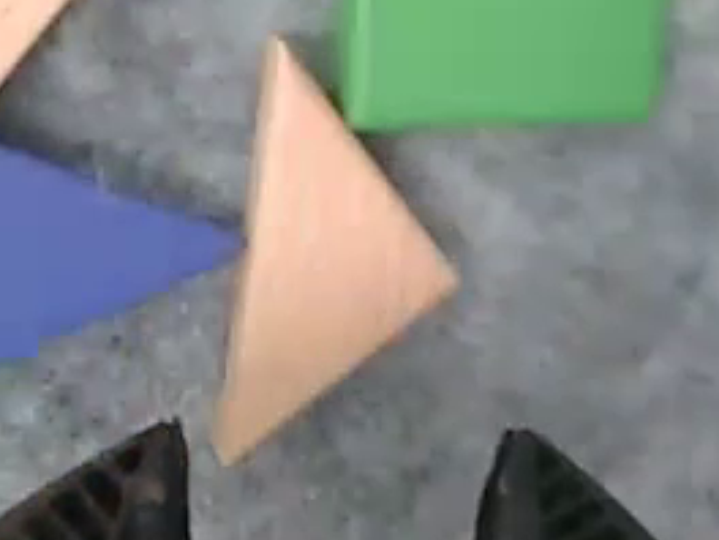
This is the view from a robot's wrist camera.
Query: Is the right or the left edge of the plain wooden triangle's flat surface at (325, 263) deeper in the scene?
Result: the right edge
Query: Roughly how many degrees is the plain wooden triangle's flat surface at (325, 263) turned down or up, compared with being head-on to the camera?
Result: down by 20°
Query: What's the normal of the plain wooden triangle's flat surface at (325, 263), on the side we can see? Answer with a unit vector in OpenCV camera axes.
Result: (0.18, 0.34, -0.92)
